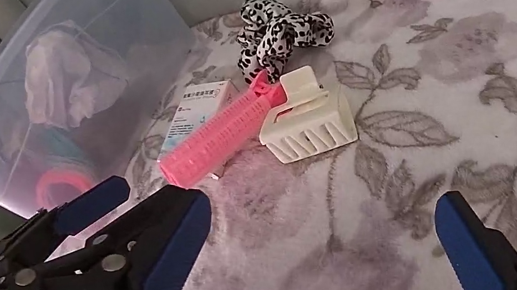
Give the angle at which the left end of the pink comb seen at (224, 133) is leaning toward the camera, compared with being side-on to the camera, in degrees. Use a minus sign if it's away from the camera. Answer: 20
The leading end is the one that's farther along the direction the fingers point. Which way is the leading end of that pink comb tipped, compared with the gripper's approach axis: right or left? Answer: Right.
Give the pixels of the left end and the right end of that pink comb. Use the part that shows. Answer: (169, 183) and (280, 83)
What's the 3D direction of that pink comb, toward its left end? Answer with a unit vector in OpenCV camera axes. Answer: x=-0.66, y=0.65, z=-0.37
